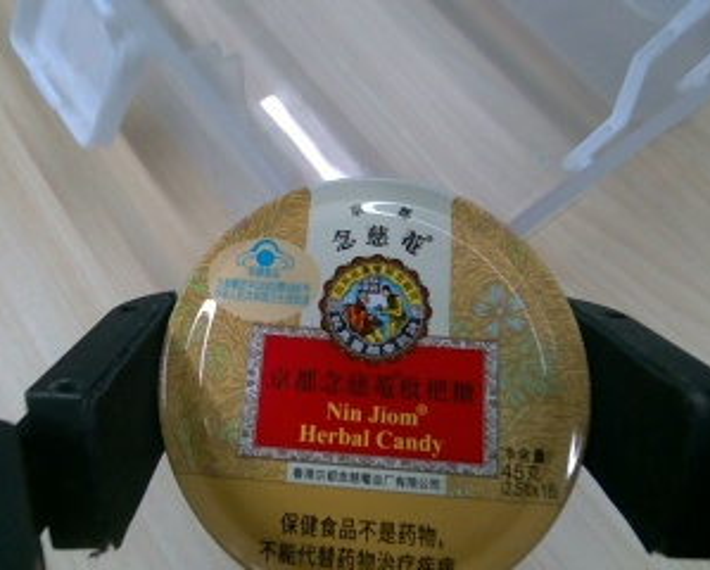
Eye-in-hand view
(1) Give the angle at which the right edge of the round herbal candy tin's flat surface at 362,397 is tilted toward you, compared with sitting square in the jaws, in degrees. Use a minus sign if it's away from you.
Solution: 3
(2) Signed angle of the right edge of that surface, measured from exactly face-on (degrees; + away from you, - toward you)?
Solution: 3
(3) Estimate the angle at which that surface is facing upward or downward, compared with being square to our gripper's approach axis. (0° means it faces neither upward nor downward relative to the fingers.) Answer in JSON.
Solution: {"direction": "up", "degrees": 28}
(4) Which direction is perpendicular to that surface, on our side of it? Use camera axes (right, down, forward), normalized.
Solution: (0.03, -0.19, -0.98)
